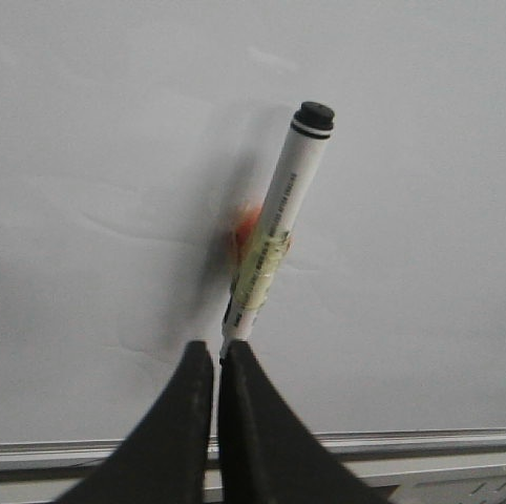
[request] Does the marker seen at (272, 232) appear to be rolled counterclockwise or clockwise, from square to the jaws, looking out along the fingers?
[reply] Clockwise.
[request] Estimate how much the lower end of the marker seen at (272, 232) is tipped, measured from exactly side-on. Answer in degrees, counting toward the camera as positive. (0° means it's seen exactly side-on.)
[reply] -33
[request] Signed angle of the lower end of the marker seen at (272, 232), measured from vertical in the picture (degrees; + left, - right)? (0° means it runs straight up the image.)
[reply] 21
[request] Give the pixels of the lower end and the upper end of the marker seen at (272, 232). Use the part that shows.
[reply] (223, 357) and (322, 104)
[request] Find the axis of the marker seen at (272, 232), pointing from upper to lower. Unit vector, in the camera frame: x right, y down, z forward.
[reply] x=-0.29, y=0.78, z=0.55
